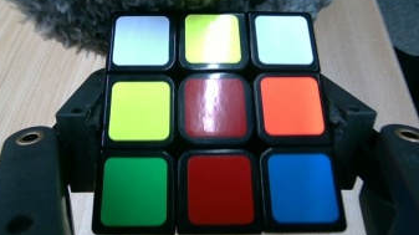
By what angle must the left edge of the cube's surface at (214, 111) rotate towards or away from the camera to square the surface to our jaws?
turn it 1 degree towards the camera
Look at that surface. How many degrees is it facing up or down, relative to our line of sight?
12 degrees up
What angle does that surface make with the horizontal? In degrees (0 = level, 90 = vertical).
19 degrees
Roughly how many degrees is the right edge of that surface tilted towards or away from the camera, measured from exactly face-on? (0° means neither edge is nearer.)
5 degrees away from the camera
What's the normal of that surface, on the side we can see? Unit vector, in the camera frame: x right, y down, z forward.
x=0.07, y=-0.19, z=-0.98
